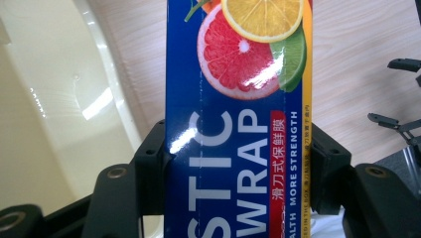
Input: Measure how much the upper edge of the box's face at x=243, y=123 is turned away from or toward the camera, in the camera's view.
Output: 0°
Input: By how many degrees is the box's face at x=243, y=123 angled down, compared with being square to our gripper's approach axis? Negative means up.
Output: -18
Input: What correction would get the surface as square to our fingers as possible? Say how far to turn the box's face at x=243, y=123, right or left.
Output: Turn it 1° left
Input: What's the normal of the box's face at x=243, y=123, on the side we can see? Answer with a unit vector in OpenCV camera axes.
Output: x=0.02, y=-0.01, z=-1.00
